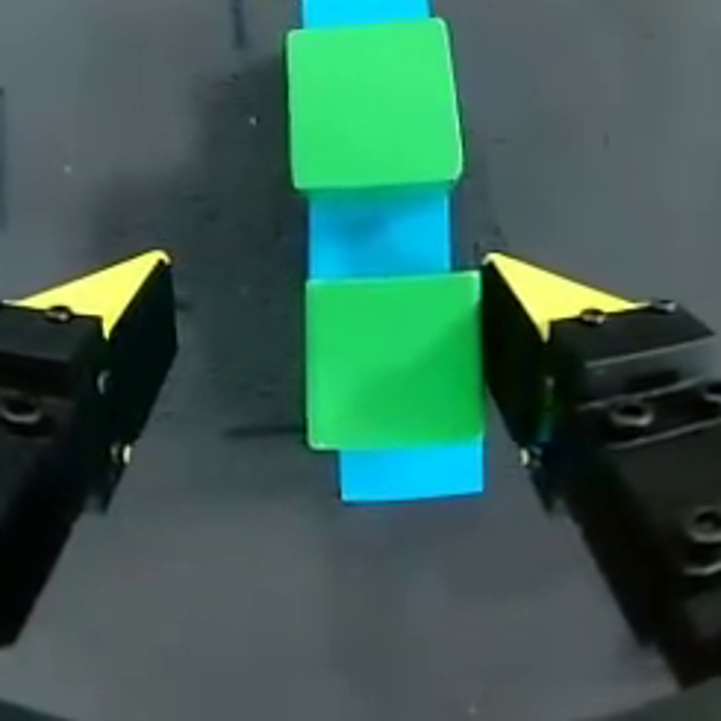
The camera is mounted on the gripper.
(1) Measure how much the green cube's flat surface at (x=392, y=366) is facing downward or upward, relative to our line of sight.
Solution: downward by 8 degrees
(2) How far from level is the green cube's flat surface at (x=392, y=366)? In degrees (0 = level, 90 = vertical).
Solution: 2 degrees
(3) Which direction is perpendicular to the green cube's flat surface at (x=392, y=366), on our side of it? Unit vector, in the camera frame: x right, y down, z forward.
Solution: [-0.04, 0.12, -0.99]
